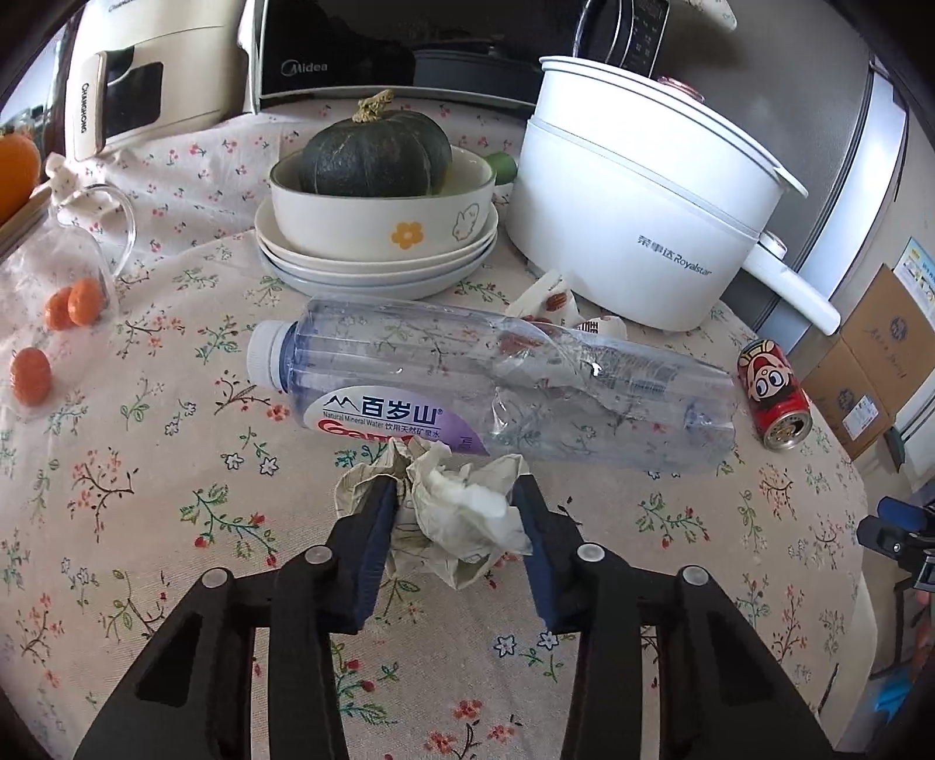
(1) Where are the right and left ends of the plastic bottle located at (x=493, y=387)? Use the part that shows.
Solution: (x=735, y=429) and (x=248, y=348)
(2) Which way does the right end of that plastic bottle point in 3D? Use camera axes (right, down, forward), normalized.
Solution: x=0.98, y=0.16, z=0.09
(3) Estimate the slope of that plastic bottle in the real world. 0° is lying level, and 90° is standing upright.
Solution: 1°
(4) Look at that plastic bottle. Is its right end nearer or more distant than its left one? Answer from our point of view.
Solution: more distant
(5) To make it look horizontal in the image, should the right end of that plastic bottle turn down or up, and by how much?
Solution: turn it 9° up
